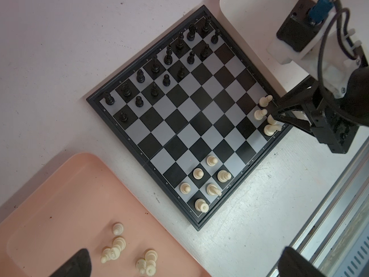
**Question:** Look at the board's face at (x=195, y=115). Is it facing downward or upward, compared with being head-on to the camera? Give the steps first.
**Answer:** Normal (right, down, forward): [0.16, -0.17, -0.97]
Result: Up

